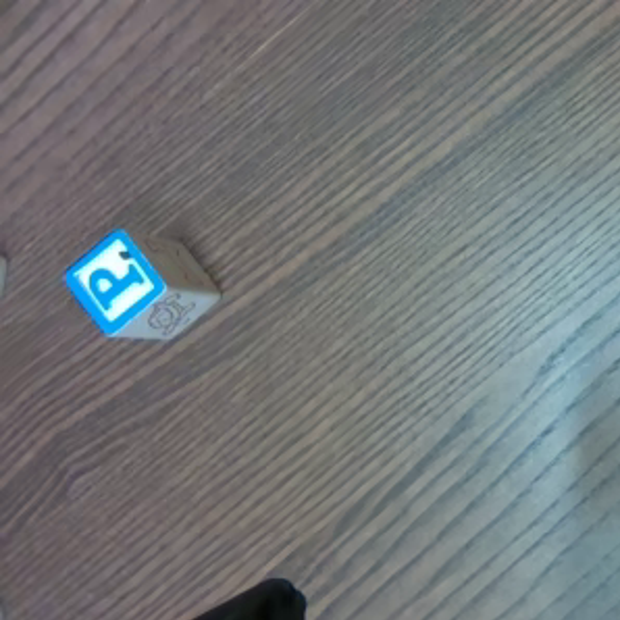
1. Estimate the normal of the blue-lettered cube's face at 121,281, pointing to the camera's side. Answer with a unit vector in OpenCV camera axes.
(-0.49, -0.08, -0.87)
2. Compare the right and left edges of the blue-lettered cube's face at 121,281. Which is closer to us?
the right edge
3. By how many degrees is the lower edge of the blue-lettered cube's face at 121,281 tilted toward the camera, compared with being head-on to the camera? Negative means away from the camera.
8
